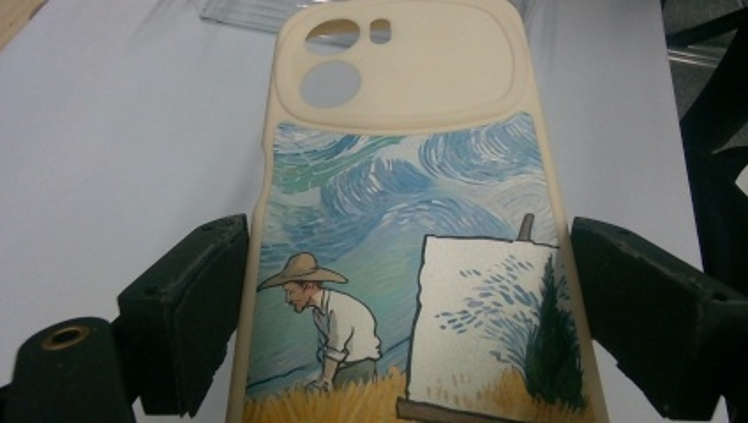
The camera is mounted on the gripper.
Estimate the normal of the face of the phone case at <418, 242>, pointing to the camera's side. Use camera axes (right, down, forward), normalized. x=0.00, y=-0.42, z=-0.91
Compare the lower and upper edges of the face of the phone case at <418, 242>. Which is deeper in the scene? Upper.
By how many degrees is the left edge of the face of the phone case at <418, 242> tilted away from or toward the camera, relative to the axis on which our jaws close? 0 deg.
